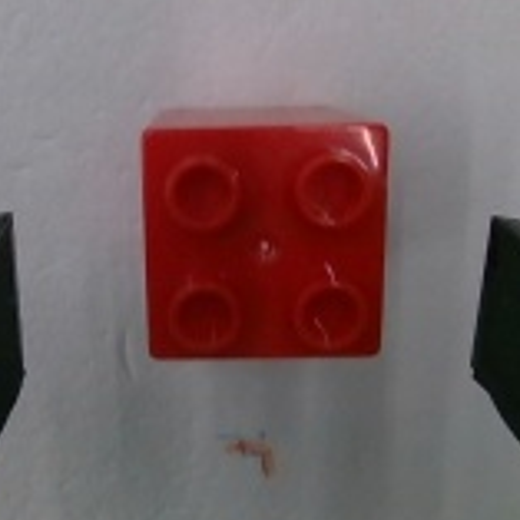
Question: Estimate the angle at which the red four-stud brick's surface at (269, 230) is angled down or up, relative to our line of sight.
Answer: Down by 9 degrees.

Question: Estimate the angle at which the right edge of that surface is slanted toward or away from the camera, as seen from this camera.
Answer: Away by 6 degrees.

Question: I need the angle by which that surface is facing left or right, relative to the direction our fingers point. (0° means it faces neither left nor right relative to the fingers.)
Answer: Left by 2 degrees.

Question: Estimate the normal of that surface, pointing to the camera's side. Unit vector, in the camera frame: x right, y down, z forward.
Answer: x=0.08, y=0.19, z=-0.98

